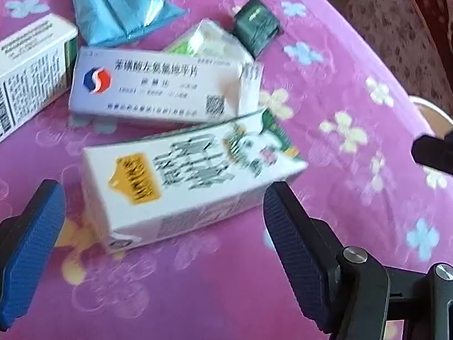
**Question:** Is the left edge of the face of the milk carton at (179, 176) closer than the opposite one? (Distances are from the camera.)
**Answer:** Yes.

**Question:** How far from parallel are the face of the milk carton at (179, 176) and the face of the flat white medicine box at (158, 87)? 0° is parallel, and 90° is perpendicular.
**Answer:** 21 degrees.

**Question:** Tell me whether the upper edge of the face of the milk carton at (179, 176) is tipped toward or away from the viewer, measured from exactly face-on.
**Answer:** Away from the viewer.

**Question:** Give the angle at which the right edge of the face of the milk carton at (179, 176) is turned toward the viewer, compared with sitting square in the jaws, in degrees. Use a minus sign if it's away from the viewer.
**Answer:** -11

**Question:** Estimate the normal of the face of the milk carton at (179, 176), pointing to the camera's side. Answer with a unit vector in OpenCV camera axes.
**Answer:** [0.35, -0.46, -0.82]

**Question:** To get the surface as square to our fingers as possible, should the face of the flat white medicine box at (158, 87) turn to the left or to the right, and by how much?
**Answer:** Turn it 4 degrees to the left.

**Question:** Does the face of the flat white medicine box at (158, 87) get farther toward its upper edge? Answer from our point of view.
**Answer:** Yes.

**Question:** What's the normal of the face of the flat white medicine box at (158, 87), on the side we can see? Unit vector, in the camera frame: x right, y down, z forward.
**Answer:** [0.25, -0.14, -0.96]

